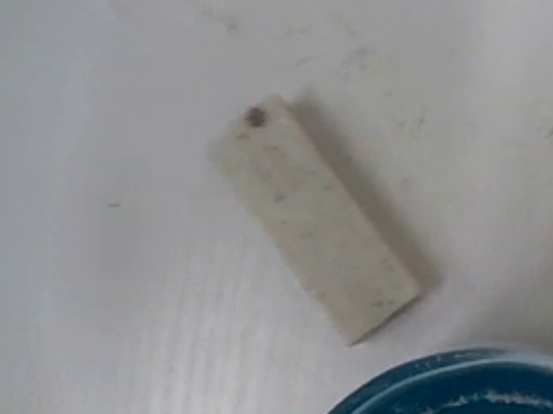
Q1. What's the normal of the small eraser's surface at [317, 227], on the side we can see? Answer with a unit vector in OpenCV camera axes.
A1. x=-0.26, y=-0.13, z=-0.96

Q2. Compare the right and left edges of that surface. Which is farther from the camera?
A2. the left edge

